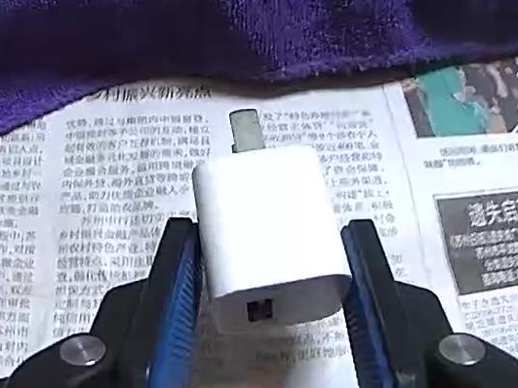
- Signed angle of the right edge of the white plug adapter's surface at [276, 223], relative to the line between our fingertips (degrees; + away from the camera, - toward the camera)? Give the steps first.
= Normal (right, down, forward): (0.02, -0.41, -0.91)
Line between the fingertips: (1.00, 0.01, 0.00)
Result: 1
